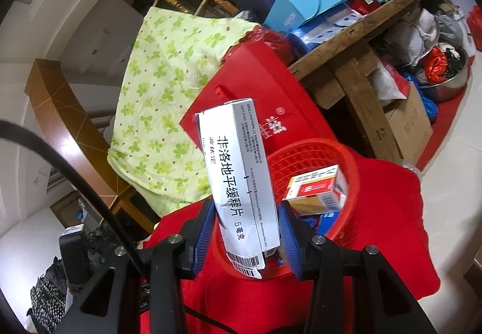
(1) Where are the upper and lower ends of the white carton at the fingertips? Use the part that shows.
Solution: x=225, y=102 and x=258, y=278
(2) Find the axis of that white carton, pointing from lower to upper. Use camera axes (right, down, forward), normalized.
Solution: x=-0.17, y=-0.97, z=-0.17
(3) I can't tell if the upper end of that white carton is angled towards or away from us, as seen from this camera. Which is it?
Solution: Towards us
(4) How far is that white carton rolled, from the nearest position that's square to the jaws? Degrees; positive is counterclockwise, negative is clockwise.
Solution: 10
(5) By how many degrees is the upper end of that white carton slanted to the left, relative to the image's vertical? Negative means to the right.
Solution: 10
